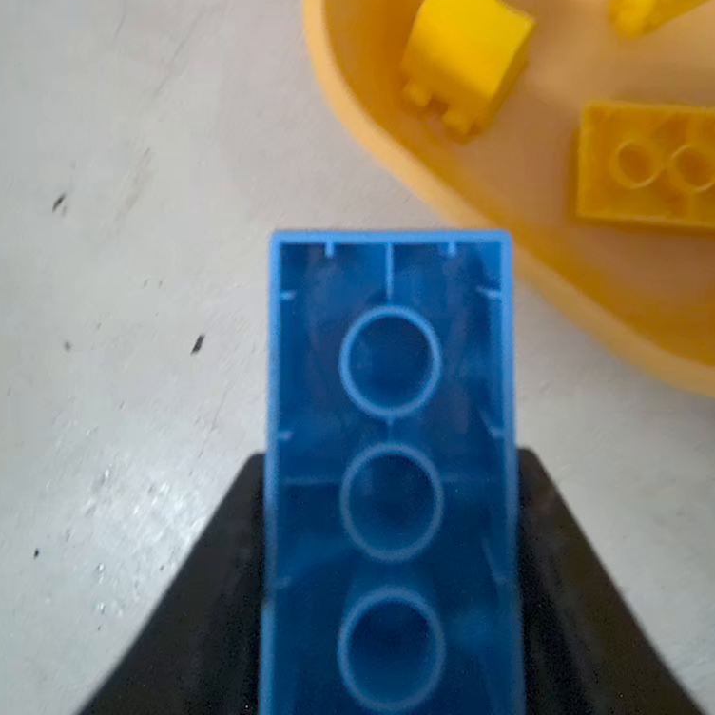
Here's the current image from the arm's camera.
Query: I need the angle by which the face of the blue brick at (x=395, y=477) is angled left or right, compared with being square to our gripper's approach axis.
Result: Right by 2°.
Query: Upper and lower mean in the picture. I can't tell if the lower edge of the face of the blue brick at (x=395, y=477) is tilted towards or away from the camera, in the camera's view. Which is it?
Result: Away from the camera.
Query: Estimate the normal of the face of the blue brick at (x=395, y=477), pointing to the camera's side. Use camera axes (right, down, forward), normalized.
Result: [-0.02, 0.12, -0.99]
